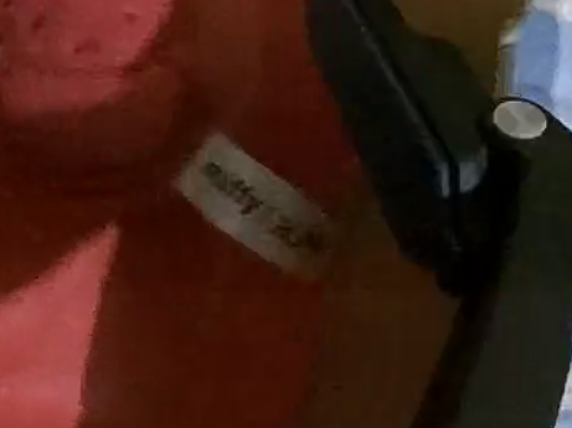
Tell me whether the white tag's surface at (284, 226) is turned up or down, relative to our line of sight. down
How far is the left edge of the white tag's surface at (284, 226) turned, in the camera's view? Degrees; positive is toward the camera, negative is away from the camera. 17
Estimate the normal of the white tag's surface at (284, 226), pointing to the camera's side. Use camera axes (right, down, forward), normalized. (0.29, 0.16, -0.94)
